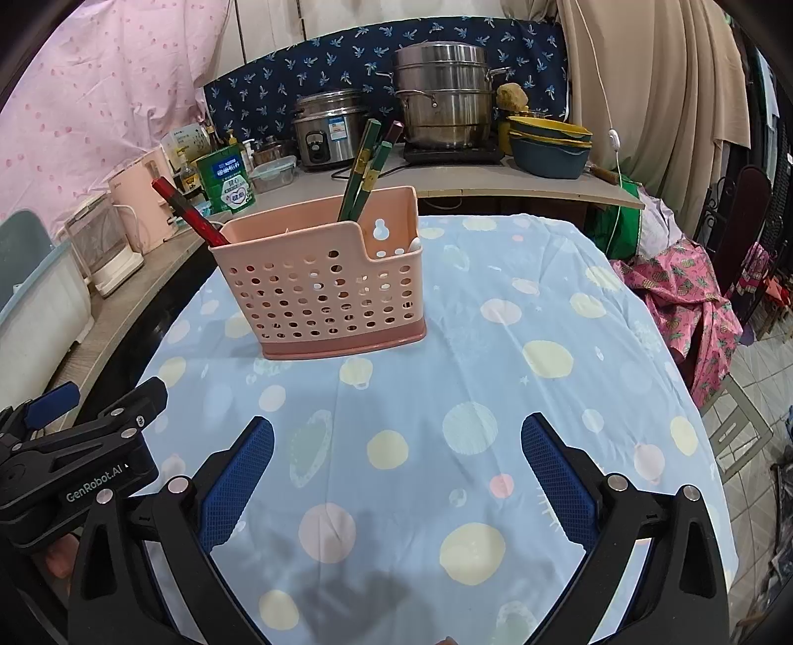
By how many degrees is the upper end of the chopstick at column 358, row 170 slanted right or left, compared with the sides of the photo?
18° right
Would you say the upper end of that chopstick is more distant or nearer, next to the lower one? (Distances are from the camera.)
nearer
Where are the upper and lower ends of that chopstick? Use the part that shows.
column 376, row 119 and column 342, row 222
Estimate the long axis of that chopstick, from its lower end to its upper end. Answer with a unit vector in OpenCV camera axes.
[0.34, -0.60, -0.72]
